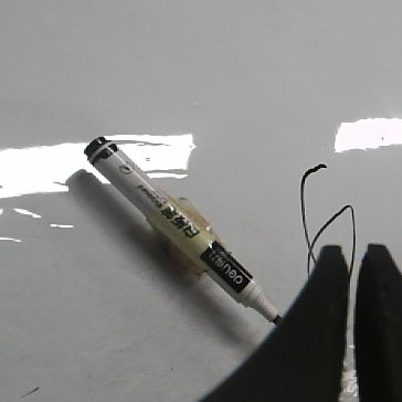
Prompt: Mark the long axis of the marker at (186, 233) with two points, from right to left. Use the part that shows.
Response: (280, 319) and (88, 144)

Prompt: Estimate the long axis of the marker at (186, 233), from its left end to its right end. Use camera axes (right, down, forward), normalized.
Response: (0.72, 0.69, -0.08)

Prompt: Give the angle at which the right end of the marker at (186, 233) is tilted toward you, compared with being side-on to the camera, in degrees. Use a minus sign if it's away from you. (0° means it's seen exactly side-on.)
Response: 4

